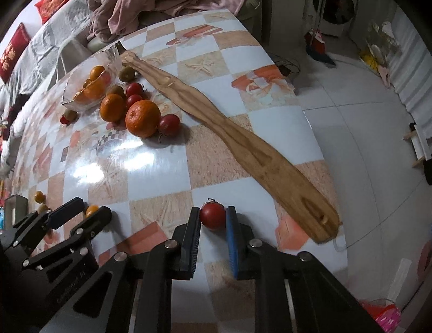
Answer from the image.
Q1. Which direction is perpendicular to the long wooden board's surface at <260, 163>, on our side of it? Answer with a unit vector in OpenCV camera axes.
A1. x=-0.10, y=-0.35, z=-0.93

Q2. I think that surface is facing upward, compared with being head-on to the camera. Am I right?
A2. Yes.

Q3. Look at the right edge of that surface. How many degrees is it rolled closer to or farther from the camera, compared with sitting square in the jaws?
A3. Closer by 7°.

